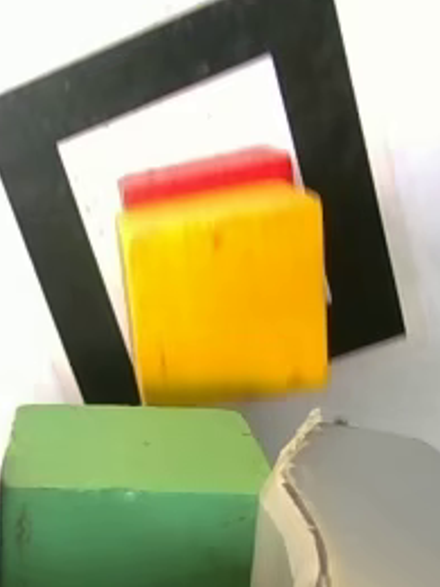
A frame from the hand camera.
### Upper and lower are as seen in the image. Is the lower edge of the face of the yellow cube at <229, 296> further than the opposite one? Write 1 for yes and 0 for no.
1

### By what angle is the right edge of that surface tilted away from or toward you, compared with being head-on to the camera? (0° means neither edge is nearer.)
Away from me by 10 degrees

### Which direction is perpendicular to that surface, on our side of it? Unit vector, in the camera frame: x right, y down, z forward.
[0.16, 0.16, -0.97]

